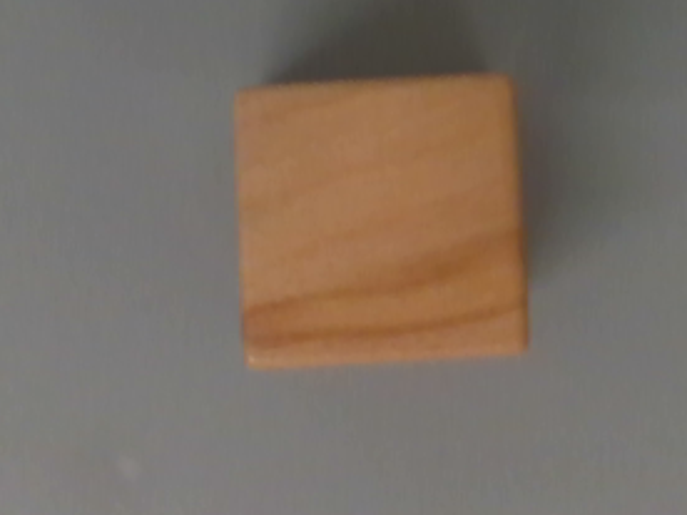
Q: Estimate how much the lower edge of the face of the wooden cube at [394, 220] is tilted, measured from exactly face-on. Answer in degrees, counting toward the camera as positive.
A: -6
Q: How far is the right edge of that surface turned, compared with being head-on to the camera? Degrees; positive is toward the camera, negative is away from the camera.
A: 0
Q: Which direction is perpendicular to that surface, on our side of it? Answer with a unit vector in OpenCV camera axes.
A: (-0.03, 0.13, -0.99)
